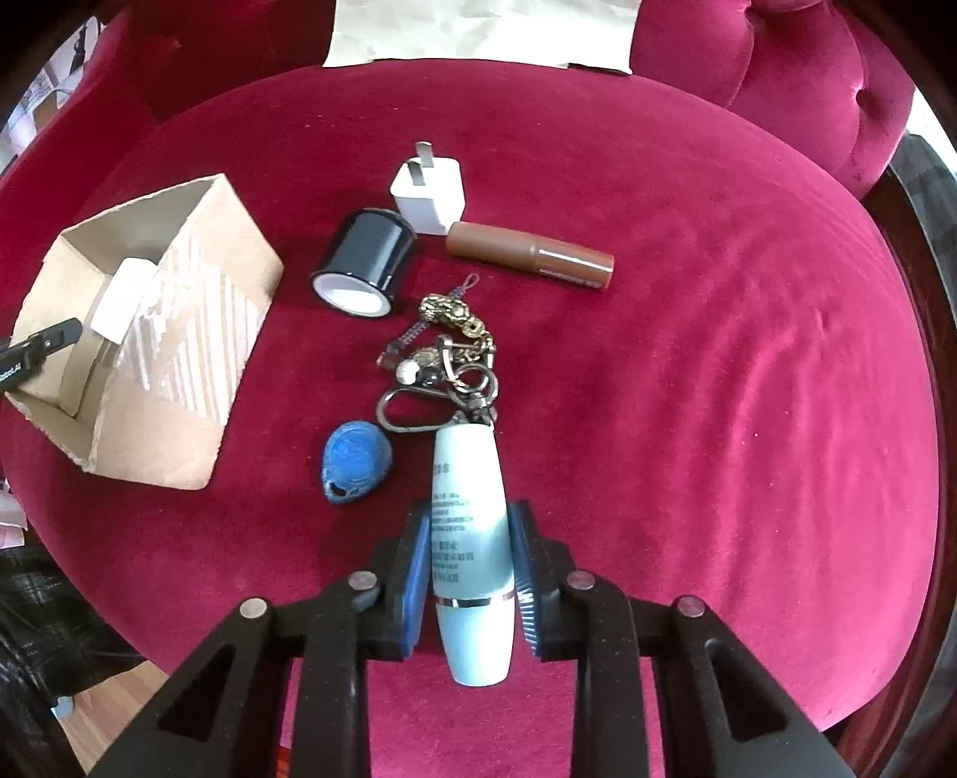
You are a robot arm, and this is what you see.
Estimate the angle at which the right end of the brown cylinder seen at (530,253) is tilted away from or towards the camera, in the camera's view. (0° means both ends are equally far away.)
5 degrees towards

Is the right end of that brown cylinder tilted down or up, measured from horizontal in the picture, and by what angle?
14 degrees down

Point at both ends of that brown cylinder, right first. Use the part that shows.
(611,276) and (447,235)

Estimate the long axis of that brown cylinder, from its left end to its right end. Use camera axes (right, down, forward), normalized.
[0.96, 0.27, -0.12]

